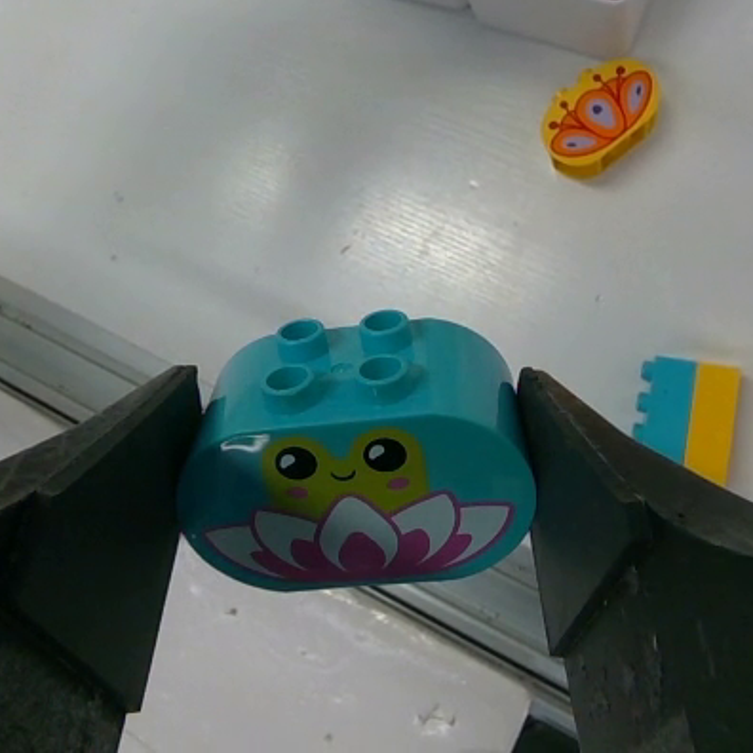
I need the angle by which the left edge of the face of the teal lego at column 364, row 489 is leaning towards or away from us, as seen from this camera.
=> away from us by 1 deg
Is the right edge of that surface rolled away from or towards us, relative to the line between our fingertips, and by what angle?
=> away from us by 1 deg
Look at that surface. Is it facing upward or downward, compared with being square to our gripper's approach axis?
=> upward
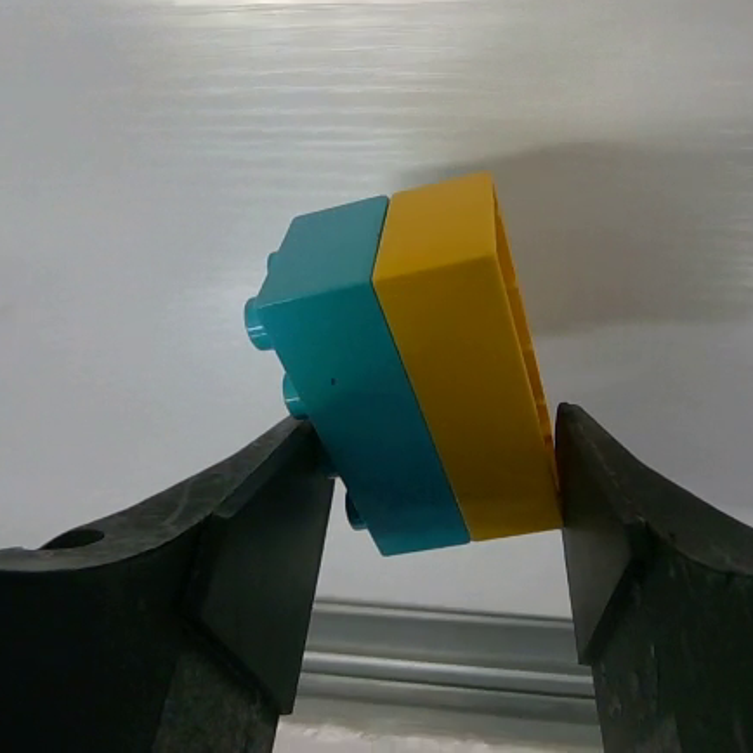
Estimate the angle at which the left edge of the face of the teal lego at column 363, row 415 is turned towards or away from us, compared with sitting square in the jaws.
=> 0 deg
